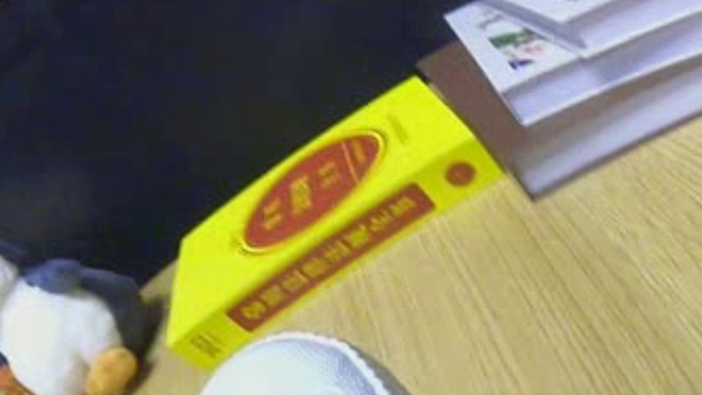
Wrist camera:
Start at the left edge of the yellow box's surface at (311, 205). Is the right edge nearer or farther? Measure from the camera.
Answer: nearer
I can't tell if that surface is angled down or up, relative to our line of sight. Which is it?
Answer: up
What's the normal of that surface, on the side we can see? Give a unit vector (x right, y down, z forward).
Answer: [-0.61, -0.68, -0.41]
